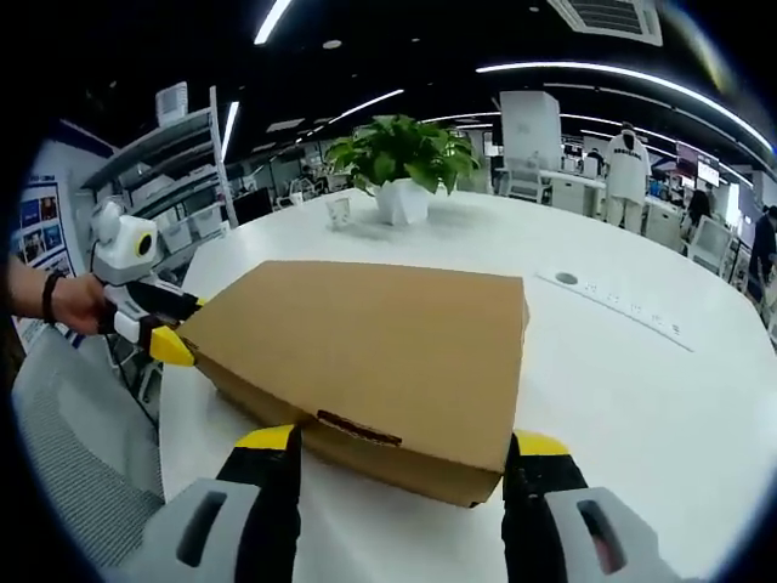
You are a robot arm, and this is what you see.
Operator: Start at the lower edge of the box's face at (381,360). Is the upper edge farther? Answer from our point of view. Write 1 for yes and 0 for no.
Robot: 1
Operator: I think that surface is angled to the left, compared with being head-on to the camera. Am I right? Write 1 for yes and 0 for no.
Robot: 1
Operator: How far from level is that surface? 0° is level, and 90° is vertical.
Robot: 1°.
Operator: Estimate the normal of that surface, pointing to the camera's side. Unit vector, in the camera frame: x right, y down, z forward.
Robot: x=-0.15, y=-0.86, z=-0.49
